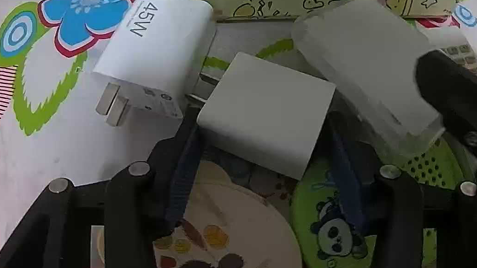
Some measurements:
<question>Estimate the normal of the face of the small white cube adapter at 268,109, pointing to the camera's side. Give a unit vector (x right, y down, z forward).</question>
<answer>[-0.07, -0.40, -0.91]</answer>
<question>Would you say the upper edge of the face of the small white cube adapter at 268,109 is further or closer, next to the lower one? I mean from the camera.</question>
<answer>further</answer>
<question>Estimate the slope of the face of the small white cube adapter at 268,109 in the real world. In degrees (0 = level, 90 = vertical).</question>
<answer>6 deg</answer>
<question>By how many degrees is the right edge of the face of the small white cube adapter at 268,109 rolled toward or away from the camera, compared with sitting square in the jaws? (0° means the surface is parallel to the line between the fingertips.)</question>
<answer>toward by 1 deg</answer>
